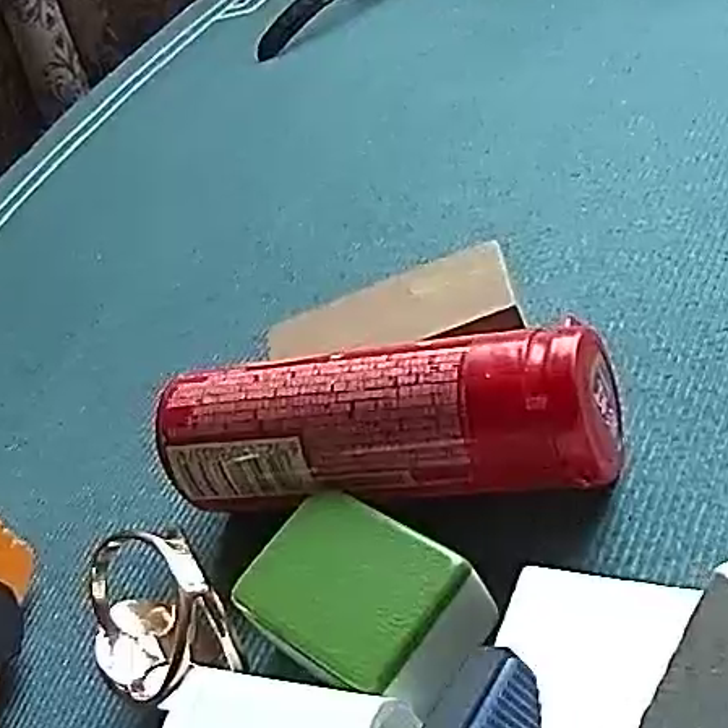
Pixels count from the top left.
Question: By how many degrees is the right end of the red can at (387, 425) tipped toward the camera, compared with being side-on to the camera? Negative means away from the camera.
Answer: 26

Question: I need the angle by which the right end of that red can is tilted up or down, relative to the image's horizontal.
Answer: Up by 6°

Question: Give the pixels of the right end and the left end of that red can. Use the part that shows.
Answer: (622, 401) and (155, 449)

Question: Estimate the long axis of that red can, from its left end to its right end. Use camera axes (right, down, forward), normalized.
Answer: (0.90, -0.10, -0.43)

